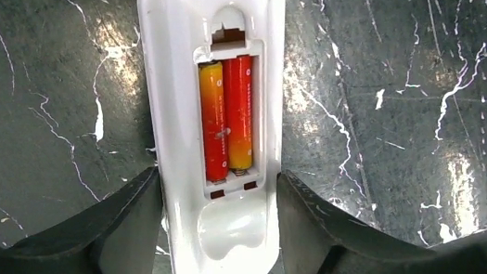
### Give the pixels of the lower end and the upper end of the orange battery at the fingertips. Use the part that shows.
x=217, y=181 and x=211, y=62

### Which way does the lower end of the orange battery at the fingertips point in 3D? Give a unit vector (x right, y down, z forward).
x=0.01, y=0.92, z=0.40

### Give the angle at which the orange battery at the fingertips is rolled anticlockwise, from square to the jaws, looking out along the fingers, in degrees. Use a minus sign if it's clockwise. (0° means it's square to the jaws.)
3

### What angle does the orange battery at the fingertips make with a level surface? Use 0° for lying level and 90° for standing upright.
2°.

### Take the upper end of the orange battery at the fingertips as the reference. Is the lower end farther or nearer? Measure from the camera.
Farther.

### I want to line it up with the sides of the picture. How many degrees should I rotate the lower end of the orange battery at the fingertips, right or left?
Turn it left by 3°.

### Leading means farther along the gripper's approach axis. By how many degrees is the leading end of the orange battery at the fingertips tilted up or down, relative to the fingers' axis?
Up by 62°.

